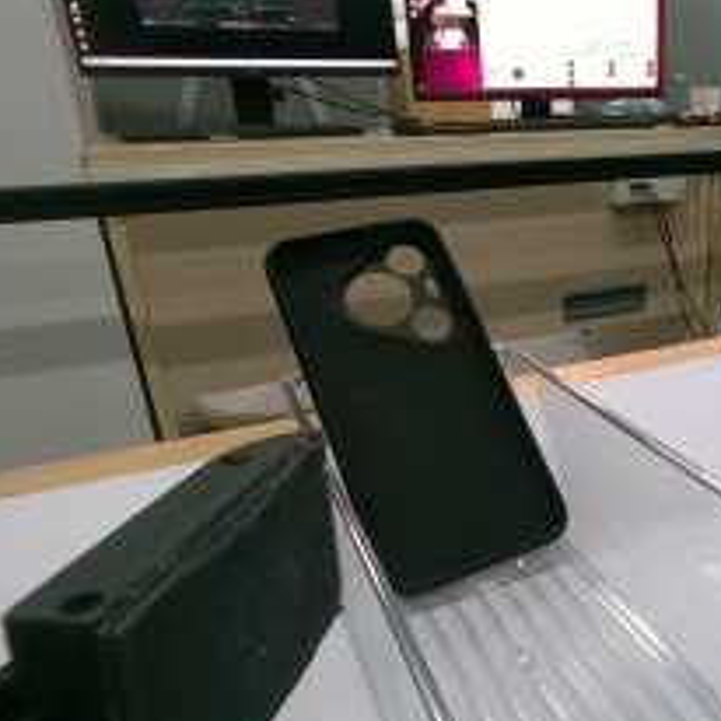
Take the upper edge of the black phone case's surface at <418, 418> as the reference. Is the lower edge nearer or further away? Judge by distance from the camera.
Nearer.
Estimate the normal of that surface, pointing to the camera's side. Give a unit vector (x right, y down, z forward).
x=0.01, y=-0.50, z=-0.86
